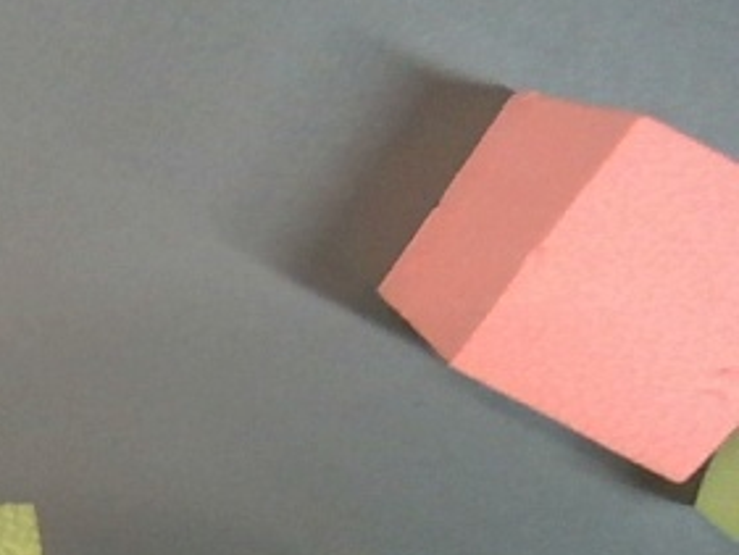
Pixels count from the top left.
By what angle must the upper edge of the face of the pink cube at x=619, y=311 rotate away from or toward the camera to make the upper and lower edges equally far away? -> turn it away from the camera by 18 degrees
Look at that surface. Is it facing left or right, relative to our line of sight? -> right
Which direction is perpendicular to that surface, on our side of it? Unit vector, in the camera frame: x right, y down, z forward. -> x=0.25, y=0.24, z=-0.94
